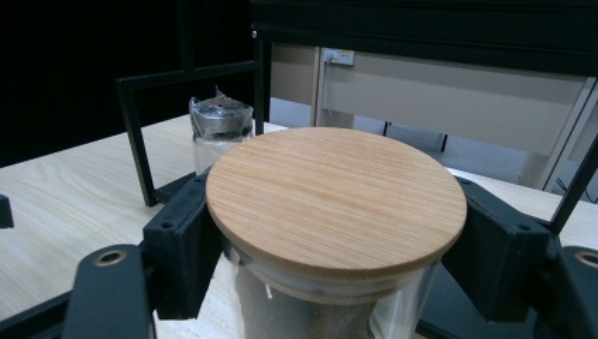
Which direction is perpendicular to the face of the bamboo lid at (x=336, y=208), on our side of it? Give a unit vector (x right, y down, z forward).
(0.02, -0.84, -0.54)
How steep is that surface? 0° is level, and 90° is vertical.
6 deg.
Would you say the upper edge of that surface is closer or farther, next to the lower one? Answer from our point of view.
Farther.
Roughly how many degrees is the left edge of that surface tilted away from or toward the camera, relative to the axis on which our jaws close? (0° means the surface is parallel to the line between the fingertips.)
Toward the camera by 1 deg.
